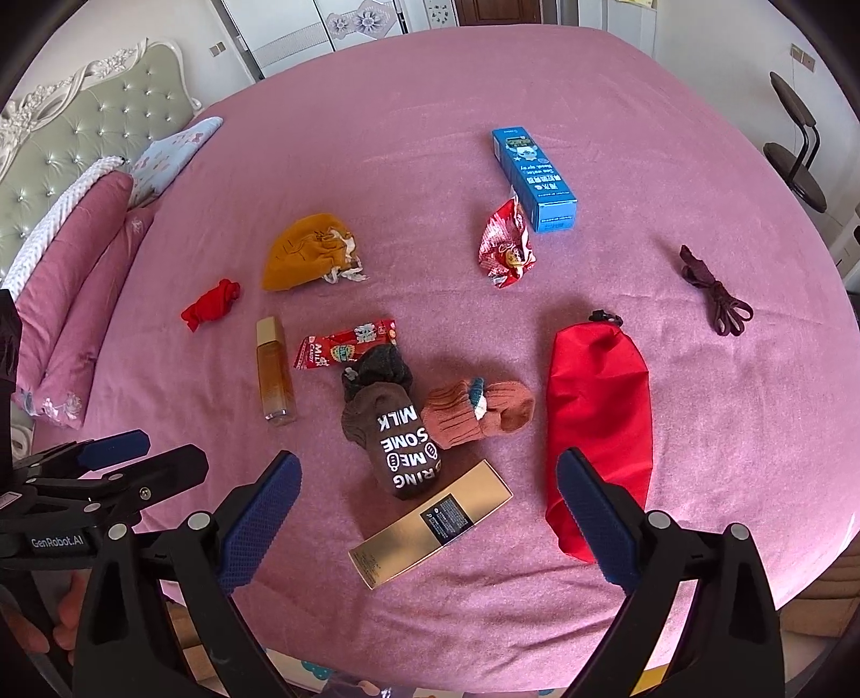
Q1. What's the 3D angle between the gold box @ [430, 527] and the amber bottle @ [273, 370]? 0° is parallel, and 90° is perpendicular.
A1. 71°

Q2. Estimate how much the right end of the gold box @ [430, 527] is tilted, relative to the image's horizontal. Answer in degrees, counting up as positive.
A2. 35

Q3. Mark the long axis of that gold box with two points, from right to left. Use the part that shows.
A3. [498, 475] and [358, 574]

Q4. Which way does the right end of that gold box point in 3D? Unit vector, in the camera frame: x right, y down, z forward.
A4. x=0.79, y=-0.59, z=0.16

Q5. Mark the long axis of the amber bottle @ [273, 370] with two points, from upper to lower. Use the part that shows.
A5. [269, 316] and [280, 424]

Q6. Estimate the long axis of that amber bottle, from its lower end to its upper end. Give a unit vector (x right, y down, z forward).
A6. x=-0.31, y=-0.84, z=0.44

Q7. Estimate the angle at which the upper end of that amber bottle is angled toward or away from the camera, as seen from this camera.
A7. 30° away

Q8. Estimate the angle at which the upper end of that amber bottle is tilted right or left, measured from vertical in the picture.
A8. 6° left

